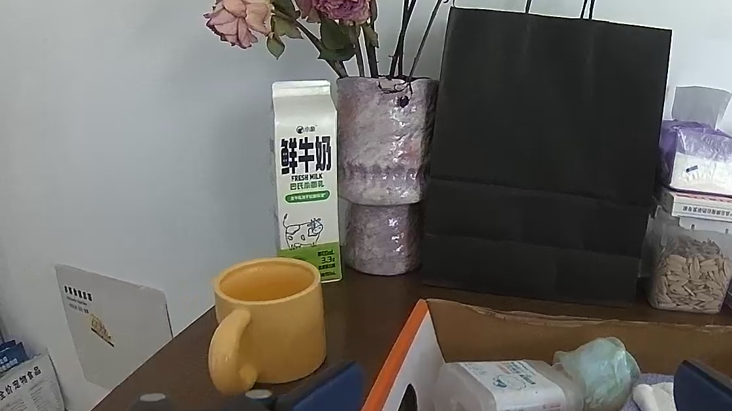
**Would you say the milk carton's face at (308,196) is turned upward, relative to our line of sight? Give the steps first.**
Normal (right, down, forward): (0.29, 0.23, -0.93)
Result: No.

